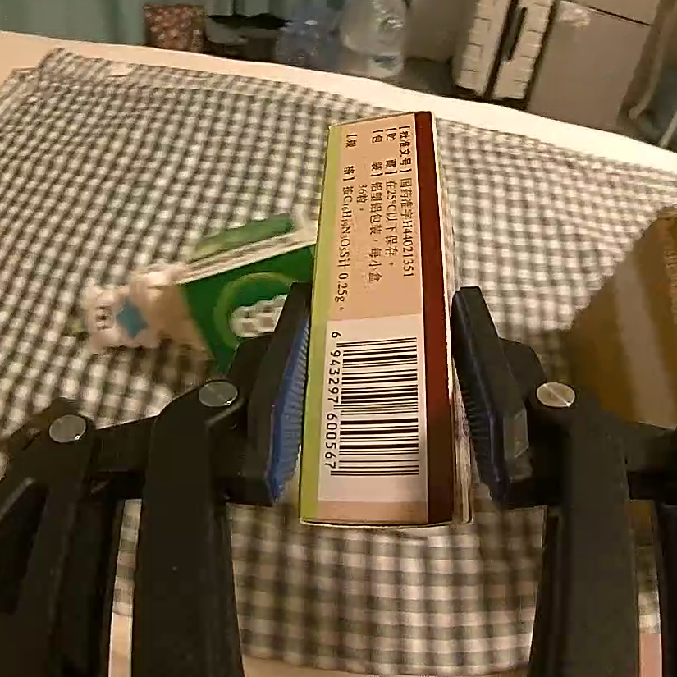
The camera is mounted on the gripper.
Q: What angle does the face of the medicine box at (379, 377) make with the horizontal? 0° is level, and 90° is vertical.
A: 24 degrees
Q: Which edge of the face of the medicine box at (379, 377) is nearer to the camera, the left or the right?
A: Right
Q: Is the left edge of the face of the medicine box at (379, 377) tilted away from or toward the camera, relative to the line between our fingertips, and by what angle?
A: Away by 14 degrees
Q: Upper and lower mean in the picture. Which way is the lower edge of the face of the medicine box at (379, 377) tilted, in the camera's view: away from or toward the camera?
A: Toward
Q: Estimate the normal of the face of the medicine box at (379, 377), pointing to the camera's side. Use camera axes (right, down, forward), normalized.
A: x=-0.30, y=-0.33, z=-0.90
